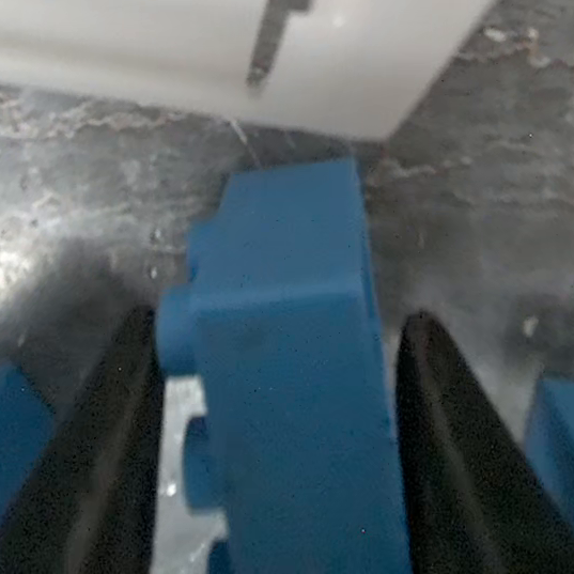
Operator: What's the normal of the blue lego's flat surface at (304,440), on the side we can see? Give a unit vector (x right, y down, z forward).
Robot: (0.00, 0.43, -0.90)
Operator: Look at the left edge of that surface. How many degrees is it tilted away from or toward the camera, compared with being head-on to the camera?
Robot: 1 degree toward the camera
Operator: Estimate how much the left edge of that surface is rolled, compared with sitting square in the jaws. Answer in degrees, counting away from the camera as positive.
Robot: 1
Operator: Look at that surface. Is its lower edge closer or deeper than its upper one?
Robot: deeper
